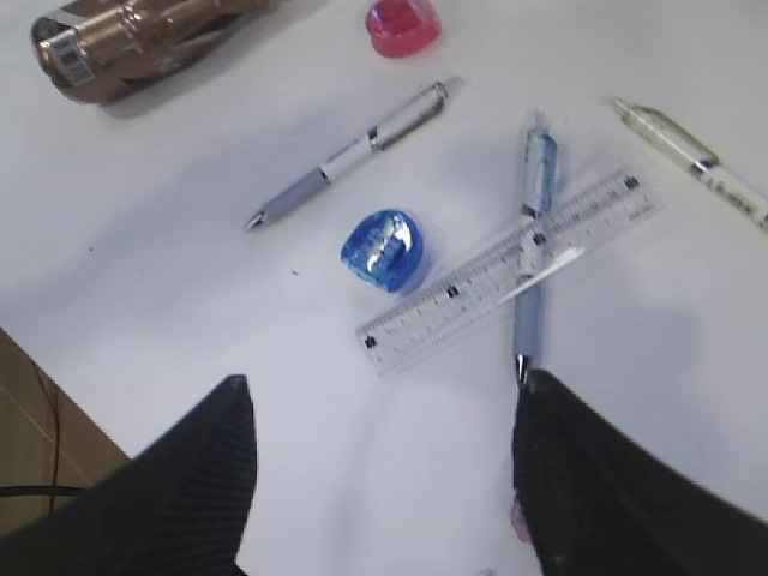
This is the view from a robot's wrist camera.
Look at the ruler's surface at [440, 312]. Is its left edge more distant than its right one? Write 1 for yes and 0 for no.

1

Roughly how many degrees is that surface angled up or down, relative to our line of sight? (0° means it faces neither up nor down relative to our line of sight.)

up by 14°

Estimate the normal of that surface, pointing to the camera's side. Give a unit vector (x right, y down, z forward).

(-0.29, -0.27, -0.92)

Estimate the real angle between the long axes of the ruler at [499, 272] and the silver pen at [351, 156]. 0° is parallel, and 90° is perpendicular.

3°

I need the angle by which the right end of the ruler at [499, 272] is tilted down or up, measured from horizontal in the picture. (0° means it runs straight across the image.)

up by 33°

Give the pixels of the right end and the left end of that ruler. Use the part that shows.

[643, 181] and [368, 356]

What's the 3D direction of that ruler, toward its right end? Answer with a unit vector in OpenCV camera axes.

(0.84, -0.54, -0.04)

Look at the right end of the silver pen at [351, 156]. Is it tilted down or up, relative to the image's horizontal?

up

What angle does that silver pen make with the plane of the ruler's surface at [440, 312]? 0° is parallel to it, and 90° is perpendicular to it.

4°

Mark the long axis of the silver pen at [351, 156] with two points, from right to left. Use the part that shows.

[462, 81] and [244, 229]

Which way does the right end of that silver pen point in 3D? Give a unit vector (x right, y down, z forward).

(0.83, -0.56, -0.01)

